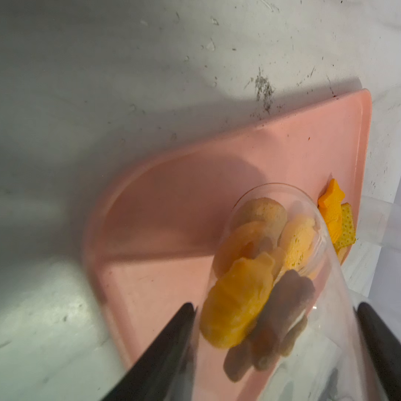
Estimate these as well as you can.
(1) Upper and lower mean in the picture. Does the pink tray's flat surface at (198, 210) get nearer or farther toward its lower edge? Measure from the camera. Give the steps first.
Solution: Normal (right, down, forward): x=0.61, y=0.29, z=-0.74
Result: Farther.
